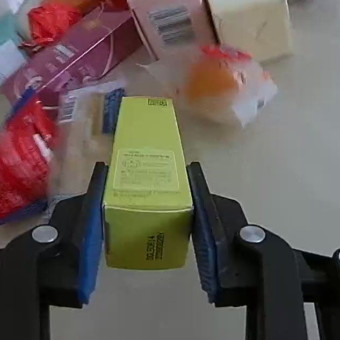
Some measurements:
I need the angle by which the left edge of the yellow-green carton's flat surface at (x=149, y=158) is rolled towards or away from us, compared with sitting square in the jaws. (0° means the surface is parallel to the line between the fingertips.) towards us by 1°
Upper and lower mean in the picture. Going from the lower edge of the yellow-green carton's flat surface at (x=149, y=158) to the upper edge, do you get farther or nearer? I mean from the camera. farther
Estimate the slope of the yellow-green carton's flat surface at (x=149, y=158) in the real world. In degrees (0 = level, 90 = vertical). 28°
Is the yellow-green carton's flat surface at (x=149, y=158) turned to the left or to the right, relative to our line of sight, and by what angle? to the right by 2°
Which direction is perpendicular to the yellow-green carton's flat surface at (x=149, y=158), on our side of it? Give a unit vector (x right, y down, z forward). x=0.06, y=-0.76, z=-0.65
